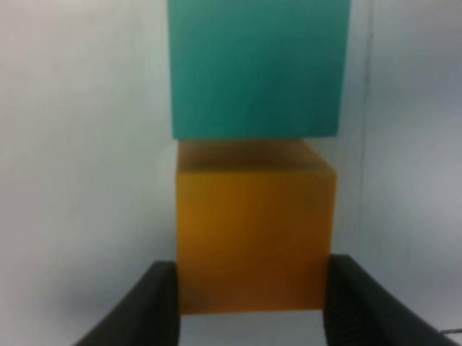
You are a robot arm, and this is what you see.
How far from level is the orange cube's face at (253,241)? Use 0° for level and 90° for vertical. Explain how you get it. Normal (right, down, forward): (0.08, 0.28, -0.96)
Up: (0.13, 0.29, -0.95)
Result: 3 deg
